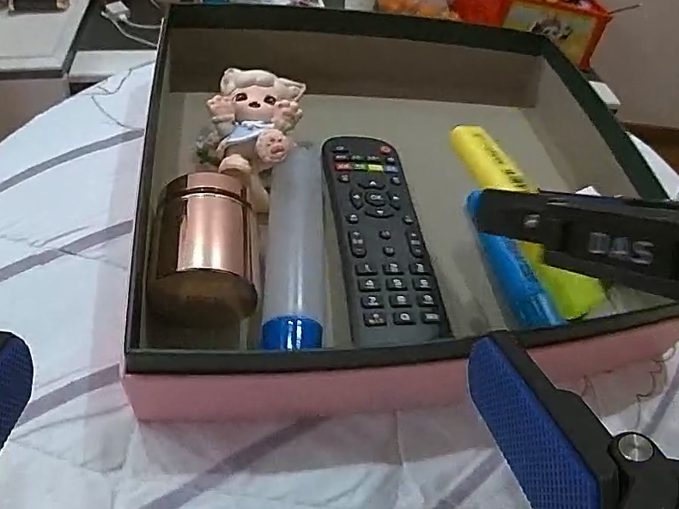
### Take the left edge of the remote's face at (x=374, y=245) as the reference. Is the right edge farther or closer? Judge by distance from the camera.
Farther

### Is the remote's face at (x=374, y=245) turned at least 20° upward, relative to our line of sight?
Yep

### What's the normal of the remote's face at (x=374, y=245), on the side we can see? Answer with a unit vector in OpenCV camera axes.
[0.17, -0.63, -0.76]

